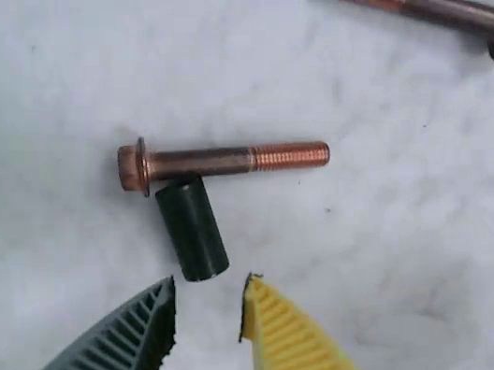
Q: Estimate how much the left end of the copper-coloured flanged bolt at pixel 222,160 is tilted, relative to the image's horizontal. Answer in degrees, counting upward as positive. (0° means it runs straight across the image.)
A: -4
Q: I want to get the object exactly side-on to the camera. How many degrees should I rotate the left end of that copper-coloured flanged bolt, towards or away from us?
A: Turn it away from us by 10°.
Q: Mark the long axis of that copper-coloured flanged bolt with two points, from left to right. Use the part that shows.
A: 118,168 and 329,152
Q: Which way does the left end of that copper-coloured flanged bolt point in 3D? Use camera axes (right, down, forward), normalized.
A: [-0.97, 0.08, -0.22]
